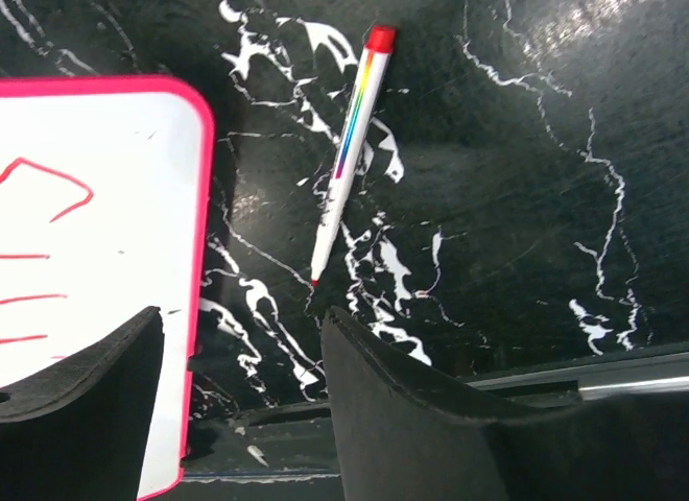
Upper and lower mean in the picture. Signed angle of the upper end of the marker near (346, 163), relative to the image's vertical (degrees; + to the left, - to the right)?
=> -15
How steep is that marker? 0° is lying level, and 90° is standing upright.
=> 2 degrees
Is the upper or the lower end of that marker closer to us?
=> Upper
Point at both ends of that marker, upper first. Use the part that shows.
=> (383, 26) and (312, 284)
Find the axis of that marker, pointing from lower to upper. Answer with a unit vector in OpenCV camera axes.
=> x=0.23, y=-0.74, z=-0.63
